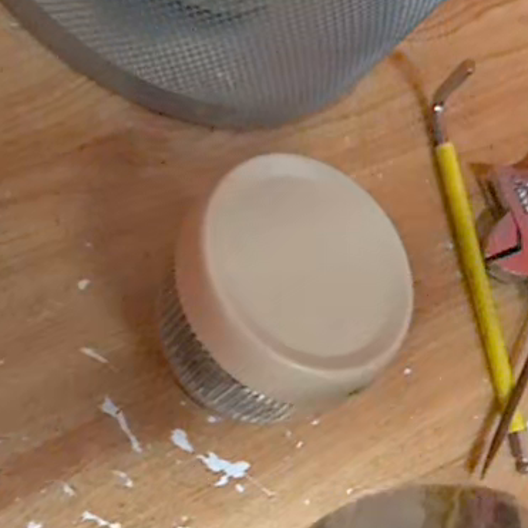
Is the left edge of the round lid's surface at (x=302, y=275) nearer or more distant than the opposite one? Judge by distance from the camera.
nearer
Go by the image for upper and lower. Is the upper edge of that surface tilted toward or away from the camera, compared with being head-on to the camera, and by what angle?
27 deg away
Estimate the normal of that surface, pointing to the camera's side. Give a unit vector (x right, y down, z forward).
[0.39, -0.42, -0.82]
